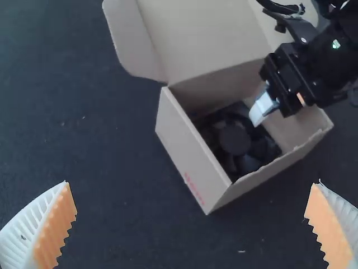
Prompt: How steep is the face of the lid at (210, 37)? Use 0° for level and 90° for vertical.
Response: 29 deg.

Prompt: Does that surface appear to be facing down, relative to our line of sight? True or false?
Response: False.

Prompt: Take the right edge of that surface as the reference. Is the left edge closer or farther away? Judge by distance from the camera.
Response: Closer.

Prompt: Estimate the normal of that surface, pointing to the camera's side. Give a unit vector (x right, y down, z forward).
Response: (0.37, -0.07, -0.93)

